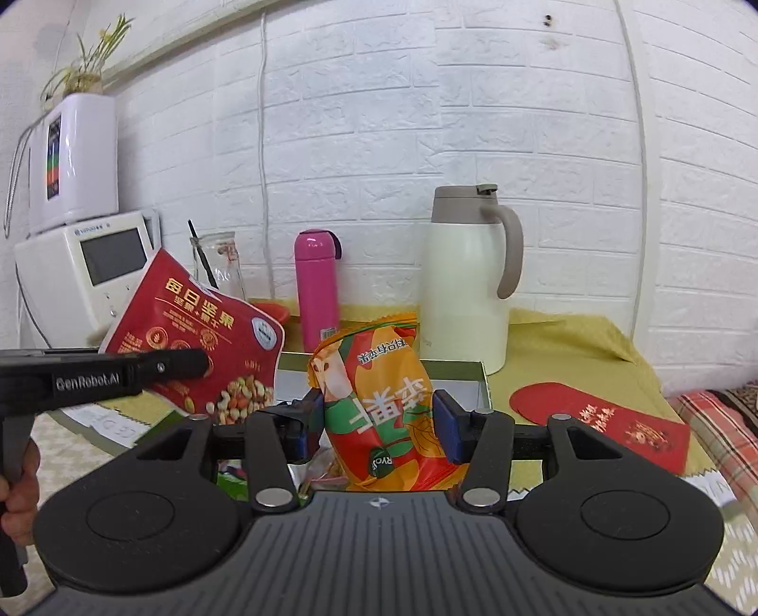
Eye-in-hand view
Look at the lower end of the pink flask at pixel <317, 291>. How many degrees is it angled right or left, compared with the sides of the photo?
right by 2 degrees

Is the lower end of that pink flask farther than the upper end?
yes

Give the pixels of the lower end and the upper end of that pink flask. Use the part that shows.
<320, 352> and <316, 229>

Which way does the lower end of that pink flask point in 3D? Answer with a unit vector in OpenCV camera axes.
(0.00, 0.97, 0.23)

